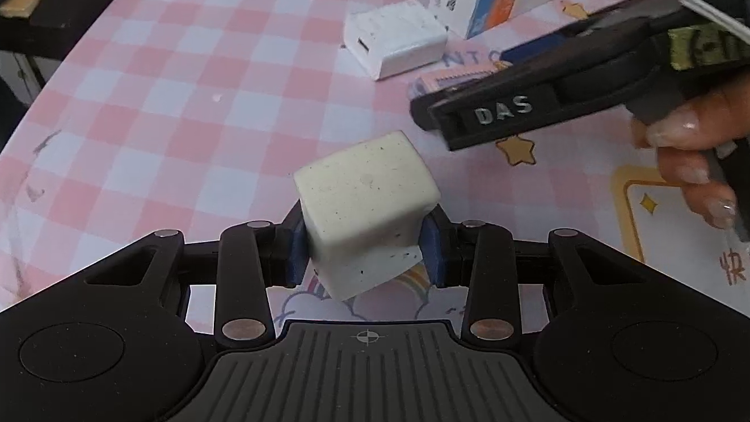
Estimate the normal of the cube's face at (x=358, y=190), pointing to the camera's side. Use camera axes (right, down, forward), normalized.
[0.05, -0.40, -0.92]

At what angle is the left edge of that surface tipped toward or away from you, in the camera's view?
toward me by 1 degree

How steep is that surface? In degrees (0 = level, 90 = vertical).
7 degrees

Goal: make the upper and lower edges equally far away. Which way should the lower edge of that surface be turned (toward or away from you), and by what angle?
turn it away from me by 26 degrees

